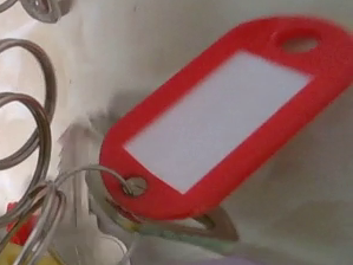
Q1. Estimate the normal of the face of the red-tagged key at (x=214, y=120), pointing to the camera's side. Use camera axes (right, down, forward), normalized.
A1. x=-0.26, y=-0.30, z=-0.92

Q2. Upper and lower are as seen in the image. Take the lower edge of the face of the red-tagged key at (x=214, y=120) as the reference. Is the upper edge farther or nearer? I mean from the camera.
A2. Farther.

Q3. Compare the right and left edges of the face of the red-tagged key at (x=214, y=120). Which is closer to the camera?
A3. Right.

